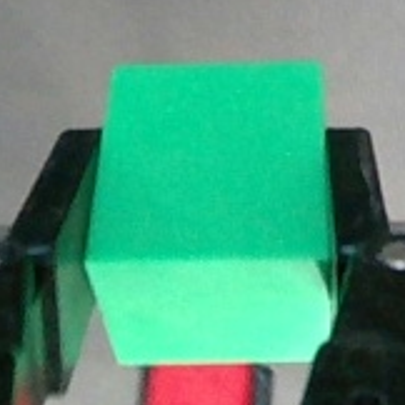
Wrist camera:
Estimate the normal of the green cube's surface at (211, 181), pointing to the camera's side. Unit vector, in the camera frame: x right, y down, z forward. x=-0.07, y=-0.55, z=-0.83
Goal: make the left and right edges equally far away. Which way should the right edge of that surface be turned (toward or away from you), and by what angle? turn it 4 degrees away from me
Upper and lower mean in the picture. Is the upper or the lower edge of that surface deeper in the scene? the upper edge
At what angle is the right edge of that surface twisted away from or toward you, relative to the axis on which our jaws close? 0 degrees
